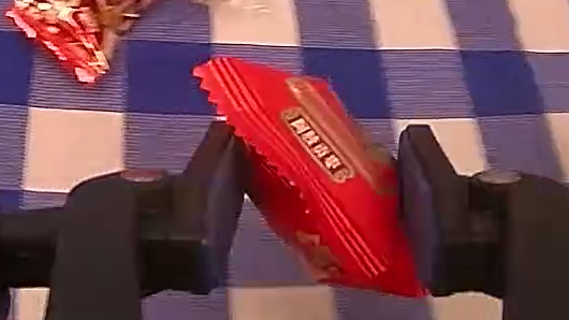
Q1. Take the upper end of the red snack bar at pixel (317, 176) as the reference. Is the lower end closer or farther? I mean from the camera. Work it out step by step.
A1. Ends: lower (406, 307); upper (231, 42)
Axis, upper to lower (right, down, forward): [0.52, 0.82, -0.22]
Result: closer

